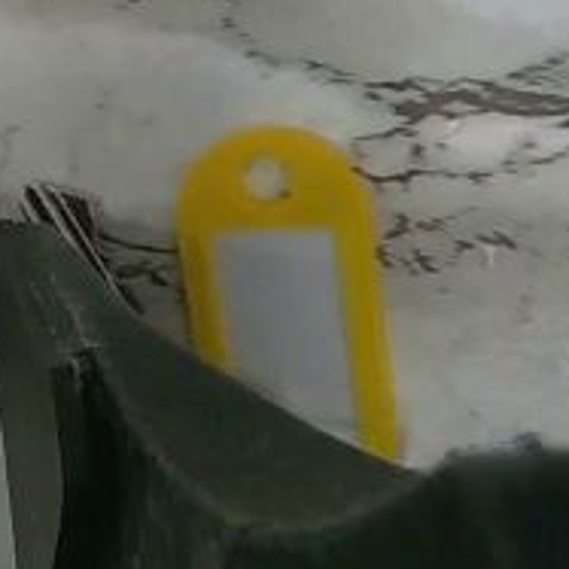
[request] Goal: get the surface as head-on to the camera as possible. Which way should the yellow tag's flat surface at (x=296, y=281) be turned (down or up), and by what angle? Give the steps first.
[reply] Normal (right, down, forward): (-0.05, 0.38, -0.92)
Result: turn it 22 deg up
